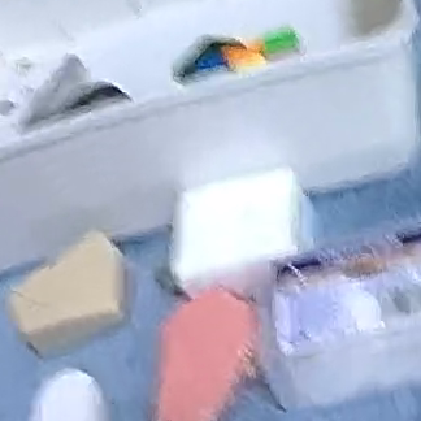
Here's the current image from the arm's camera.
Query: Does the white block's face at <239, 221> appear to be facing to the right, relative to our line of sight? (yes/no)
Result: no
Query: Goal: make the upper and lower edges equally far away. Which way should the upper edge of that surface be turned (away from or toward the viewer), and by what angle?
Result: turn it toward the viewer by 44 deg
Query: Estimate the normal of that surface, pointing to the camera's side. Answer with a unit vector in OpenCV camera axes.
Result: (-0.35, -0.67, -0.65)
